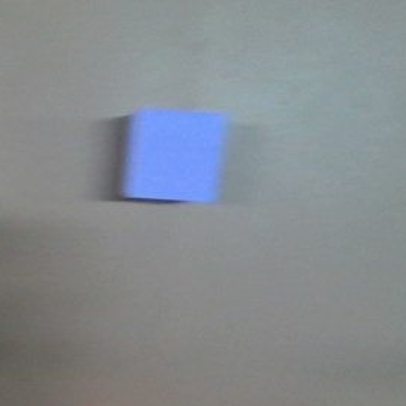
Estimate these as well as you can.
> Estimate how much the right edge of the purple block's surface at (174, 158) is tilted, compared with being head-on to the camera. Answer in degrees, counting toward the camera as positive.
-9
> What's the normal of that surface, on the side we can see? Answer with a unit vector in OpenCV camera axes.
(0.21, 0.09, -0.97)
